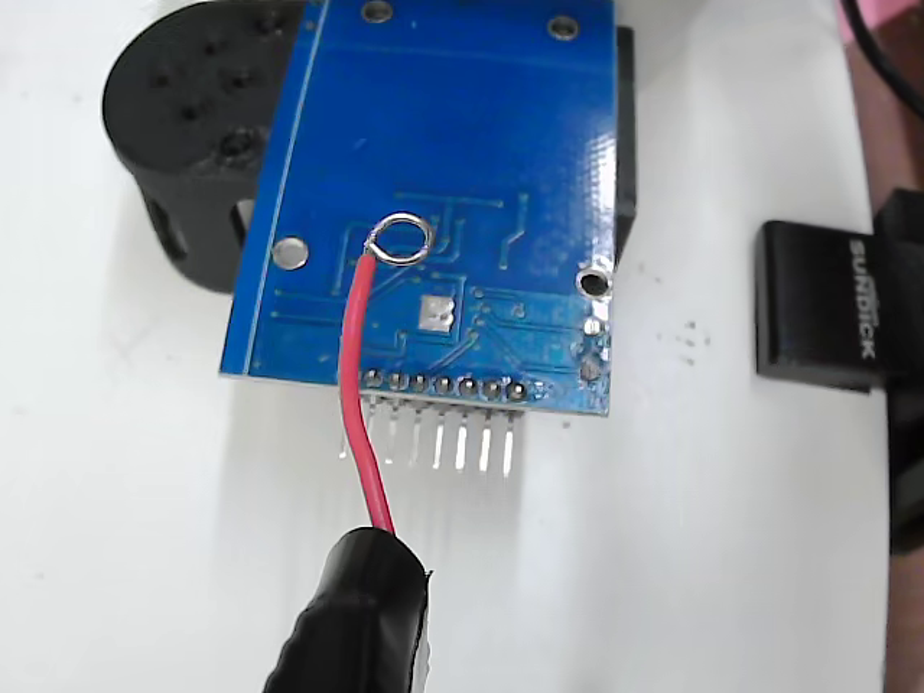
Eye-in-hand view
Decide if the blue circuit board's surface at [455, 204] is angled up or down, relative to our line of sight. up
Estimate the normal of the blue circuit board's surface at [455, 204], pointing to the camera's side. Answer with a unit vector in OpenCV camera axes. (-0.01, -0.39, -0.92)
